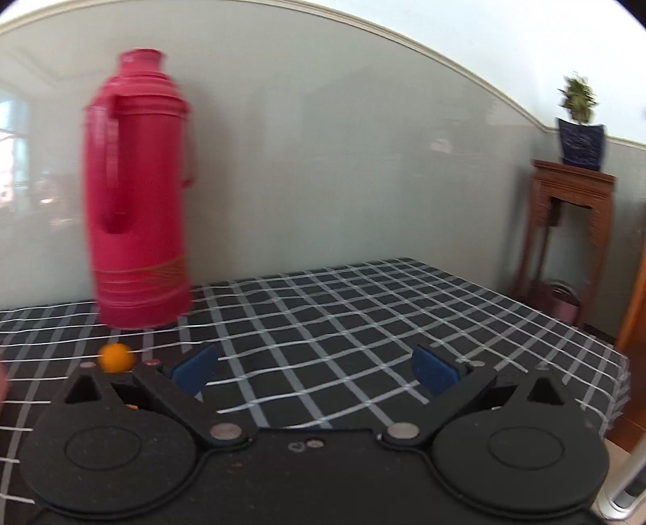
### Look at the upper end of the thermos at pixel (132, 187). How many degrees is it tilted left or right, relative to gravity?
right by 3°

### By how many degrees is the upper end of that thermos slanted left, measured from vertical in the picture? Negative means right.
-1

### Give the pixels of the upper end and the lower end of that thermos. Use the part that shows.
(149, 49) and (143, 328)

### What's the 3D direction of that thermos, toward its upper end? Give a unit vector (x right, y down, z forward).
x=0.11, y=-0.95, z=-0.29

